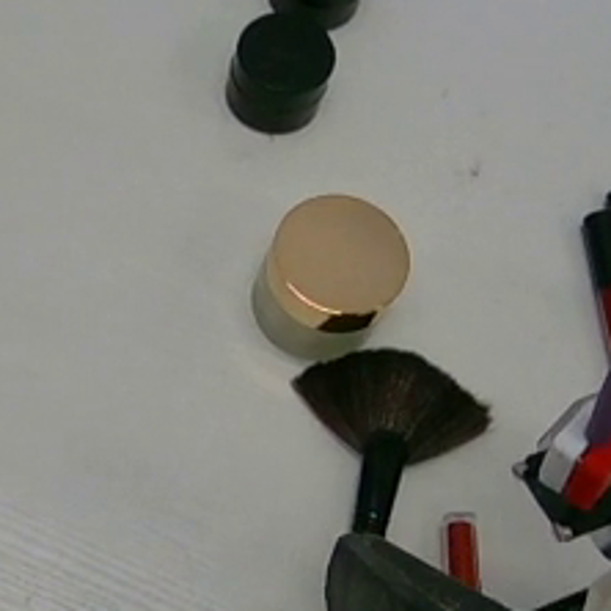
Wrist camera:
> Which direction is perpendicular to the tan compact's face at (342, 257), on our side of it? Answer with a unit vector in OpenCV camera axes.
(0.22, -0.42, -0.88)
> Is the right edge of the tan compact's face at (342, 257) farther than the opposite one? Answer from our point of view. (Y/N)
Y
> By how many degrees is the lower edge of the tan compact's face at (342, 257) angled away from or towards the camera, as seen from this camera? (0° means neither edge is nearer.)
28 degrees towards.
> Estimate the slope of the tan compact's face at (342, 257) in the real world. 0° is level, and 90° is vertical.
2 degrees.
